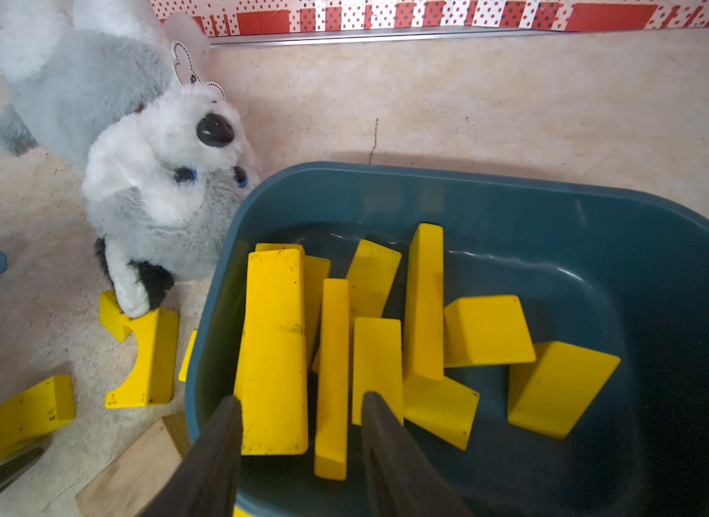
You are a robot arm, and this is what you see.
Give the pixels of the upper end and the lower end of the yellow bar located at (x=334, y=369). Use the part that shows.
(x=336, y=279) and (x=331, y=479)

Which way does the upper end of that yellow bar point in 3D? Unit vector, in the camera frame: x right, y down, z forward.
[0.00, -0.93, 0.37]

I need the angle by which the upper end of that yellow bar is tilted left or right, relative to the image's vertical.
1° right

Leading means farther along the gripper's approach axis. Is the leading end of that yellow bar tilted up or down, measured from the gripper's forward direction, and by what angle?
42° up

